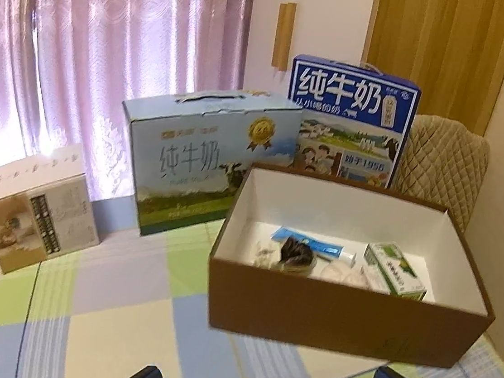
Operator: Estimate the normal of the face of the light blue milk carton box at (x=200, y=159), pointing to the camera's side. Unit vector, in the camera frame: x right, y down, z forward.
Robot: [0.41, 0.49, -0.76]
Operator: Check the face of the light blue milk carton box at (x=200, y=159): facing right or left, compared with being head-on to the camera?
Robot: Right.
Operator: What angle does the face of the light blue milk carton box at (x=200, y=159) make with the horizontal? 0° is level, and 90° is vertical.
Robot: 90 degrees.
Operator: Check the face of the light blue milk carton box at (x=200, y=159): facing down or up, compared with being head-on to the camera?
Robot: Down.
